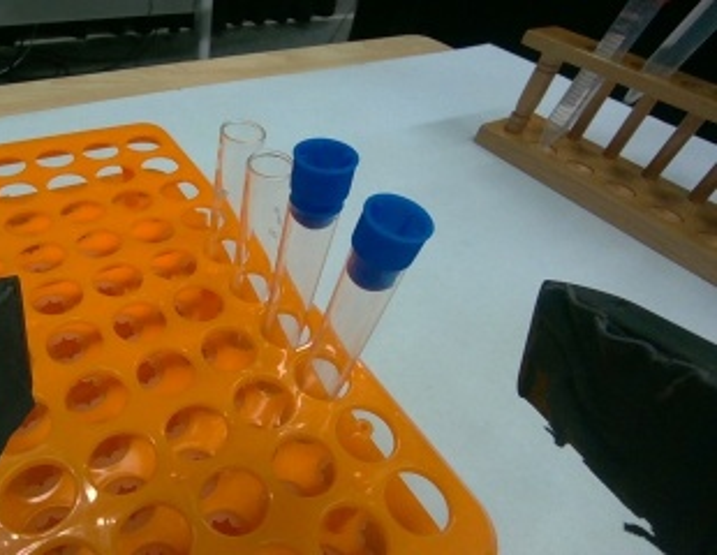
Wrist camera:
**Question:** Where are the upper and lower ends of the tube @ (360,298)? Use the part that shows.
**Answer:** (405,198) and (315,396)

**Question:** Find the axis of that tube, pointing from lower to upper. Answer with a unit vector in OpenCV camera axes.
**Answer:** (0.27, -0.64, -0.72)

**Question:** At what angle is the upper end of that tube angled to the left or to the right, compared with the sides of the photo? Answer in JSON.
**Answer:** {"direction": "right", "degrees": 25}

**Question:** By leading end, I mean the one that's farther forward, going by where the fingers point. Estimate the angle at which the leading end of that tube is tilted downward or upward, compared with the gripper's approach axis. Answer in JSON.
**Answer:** {"direction": "down", "degrees": 58}

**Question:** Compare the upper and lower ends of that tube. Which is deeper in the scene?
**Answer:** lower

